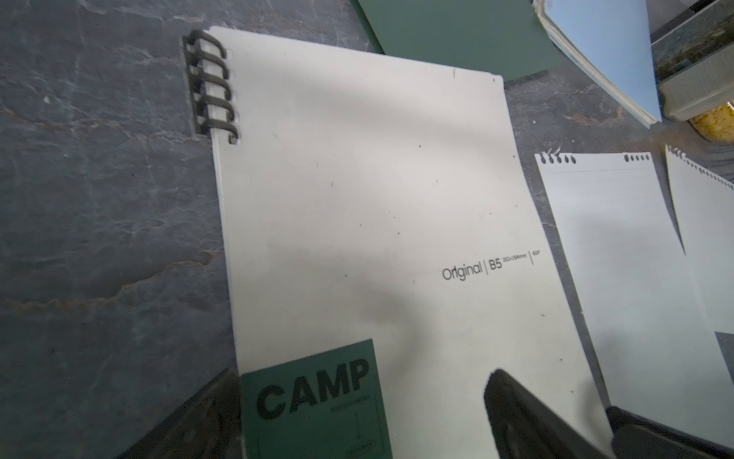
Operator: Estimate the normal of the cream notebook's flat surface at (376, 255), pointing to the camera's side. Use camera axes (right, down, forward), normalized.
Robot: x=0.36, y=-0.25, z=-0.90
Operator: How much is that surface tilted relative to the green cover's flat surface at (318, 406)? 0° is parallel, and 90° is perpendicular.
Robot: 2 degrees
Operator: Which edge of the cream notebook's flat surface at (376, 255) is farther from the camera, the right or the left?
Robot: the right edge
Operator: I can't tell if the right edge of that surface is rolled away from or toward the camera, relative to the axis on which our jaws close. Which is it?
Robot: away from the camera
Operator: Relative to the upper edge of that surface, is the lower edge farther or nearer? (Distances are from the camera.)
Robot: nearer
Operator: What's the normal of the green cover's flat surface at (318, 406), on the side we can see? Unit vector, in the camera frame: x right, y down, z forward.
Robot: x=0.34, y=-0.27, z=-0.90
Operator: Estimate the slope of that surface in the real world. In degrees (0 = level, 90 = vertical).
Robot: 3 degrees
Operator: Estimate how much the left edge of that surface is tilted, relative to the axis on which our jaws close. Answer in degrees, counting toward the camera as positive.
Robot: 19
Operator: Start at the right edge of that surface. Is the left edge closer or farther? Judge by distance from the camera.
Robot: closer
